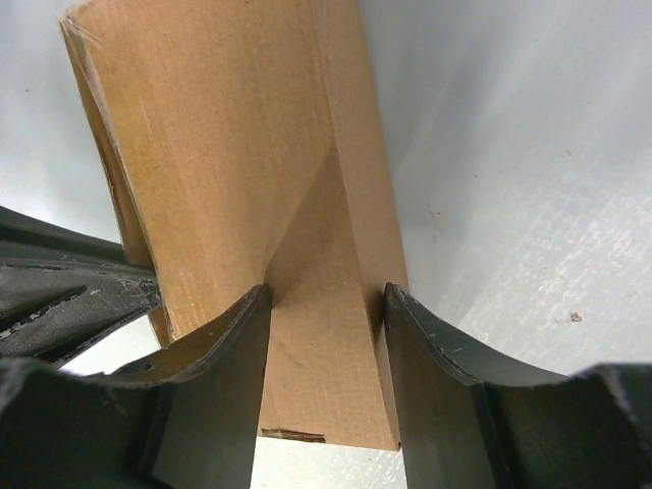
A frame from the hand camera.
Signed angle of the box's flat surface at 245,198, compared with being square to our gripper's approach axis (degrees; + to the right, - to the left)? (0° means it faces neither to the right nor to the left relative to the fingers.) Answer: -21
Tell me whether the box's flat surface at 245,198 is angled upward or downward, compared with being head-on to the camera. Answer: Down.
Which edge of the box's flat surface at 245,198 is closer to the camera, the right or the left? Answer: Right.
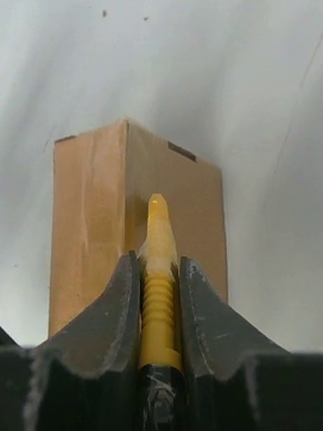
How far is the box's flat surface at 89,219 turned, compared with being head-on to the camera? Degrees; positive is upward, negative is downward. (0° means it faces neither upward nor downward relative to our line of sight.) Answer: 12
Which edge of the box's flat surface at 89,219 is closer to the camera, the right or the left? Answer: Right.
